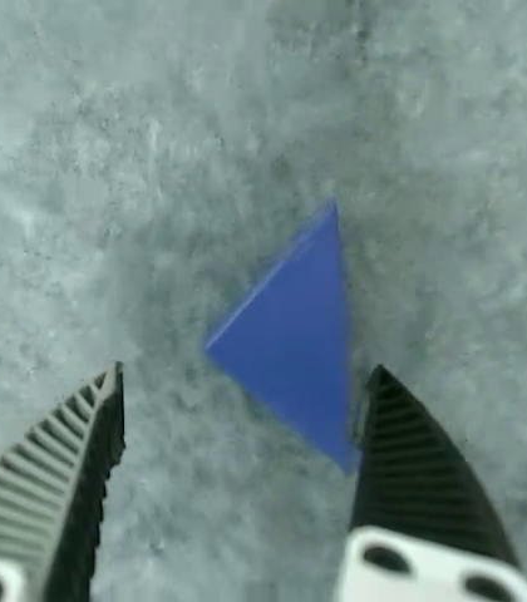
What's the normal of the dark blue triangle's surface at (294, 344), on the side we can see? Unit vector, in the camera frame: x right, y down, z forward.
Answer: [0.13, 0.10, -0.99]
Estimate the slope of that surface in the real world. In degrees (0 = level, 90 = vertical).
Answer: 1°.
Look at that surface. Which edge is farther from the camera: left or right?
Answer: The right edge.
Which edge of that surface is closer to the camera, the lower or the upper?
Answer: The upper edge.
